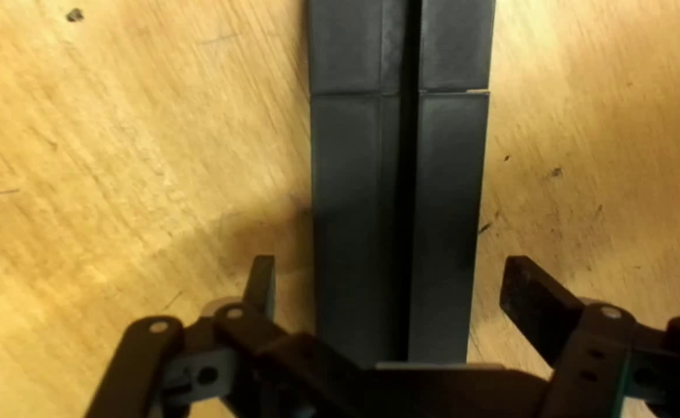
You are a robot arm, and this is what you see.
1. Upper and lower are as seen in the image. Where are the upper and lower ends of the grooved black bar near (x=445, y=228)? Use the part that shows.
(x=455, y=93) and (x=435, y=364)
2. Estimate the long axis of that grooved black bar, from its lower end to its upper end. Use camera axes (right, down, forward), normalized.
x=0.00, y=-0.96, z=-0.27
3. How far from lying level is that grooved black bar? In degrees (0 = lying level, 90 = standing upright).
0 degrees
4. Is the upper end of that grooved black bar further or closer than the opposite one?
closer
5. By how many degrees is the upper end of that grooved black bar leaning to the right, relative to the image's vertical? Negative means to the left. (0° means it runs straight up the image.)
4
